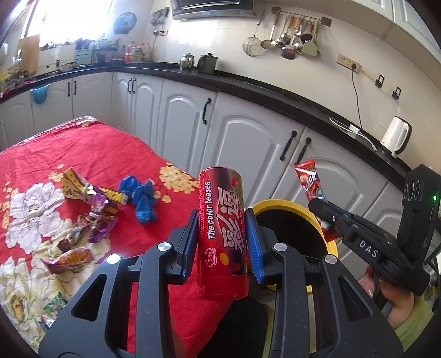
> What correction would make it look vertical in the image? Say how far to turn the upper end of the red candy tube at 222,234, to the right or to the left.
turn it to the right by 2°
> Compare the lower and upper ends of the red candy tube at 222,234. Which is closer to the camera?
the lower end
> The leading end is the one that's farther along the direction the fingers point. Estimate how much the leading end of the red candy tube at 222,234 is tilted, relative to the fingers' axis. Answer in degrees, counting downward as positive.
-45
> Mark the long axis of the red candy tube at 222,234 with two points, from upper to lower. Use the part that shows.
219,166 and 225,301
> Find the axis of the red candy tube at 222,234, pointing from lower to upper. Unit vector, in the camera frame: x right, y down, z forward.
x=-0.04, y=-0.88, z=0.47
